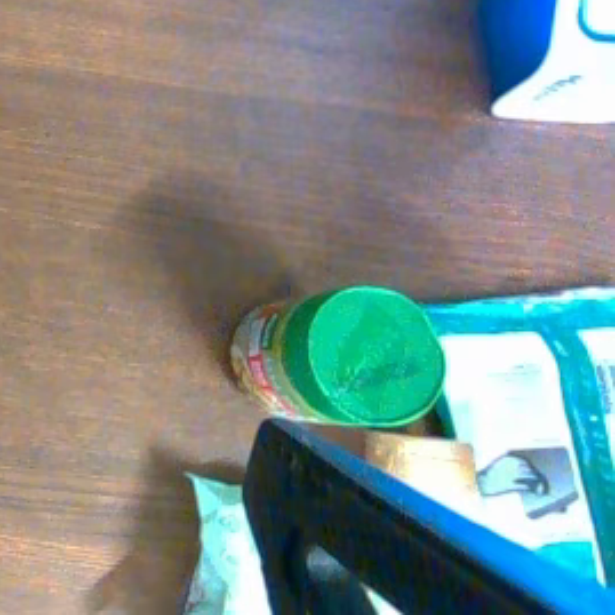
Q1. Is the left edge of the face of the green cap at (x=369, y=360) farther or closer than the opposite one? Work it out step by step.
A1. Normal (right, down, forward): x=0.46, y=-0.11, z=-0.88
Result: Closer.

